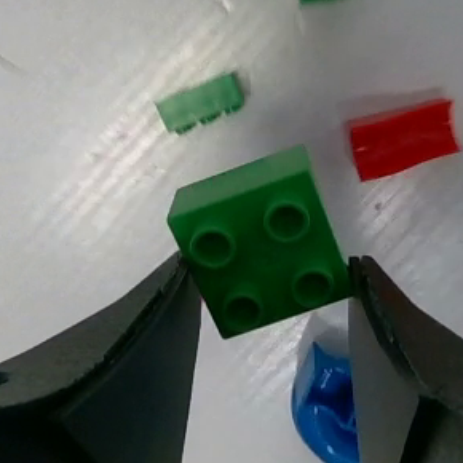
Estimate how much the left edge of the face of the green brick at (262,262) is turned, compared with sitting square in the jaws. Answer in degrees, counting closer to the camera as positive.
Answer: 1
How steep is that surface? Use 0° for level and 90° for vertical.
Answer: 3 deg
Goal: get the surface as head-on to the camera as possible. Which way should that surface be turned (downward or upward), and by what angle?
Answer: turn it up by 23 deg
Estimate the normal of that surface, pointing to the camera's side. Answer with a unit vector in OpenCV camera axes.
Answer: (-0.09, 0.34, -0.94)
